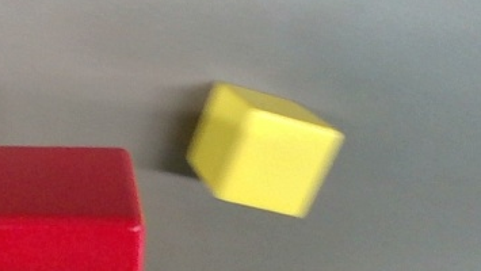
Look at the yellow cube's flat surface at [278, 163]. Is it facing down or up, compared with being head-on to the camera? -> down
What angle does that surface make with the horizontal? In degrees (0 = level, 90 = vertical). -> 3 degrees
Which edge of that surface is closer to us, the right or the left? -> the left edge
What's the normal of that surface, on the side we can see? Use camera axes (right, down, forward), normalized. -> (0.37, 0.32, -0.87)
